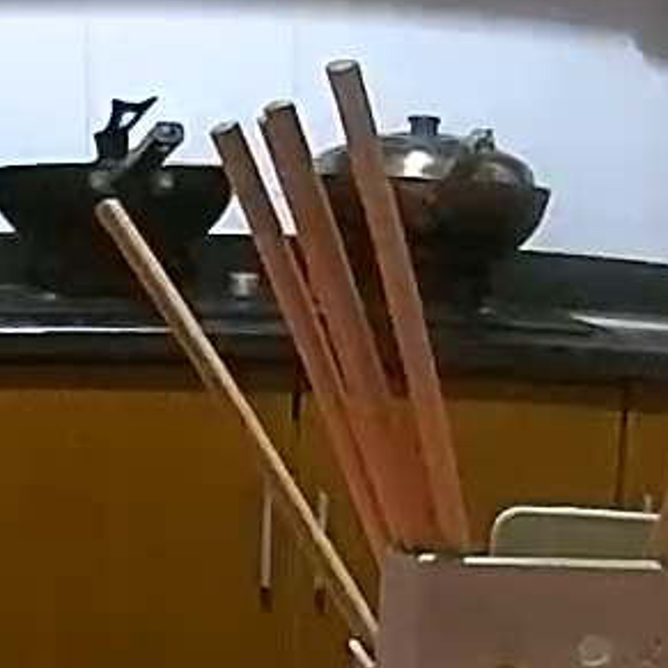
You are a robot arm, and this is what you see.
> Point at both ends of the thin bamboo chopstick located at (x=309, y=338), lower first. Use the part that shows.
(x=387, y=556) and (x=225, y=123)
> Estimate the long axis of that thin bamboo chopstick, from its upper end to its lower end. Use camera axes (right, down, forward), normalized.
(0.30, 0.86, 0.41)
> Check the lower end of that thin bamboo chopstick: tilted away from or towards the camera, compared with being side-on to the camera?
away
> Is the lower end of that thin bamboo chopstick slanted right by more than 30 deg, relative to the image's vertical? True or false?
false
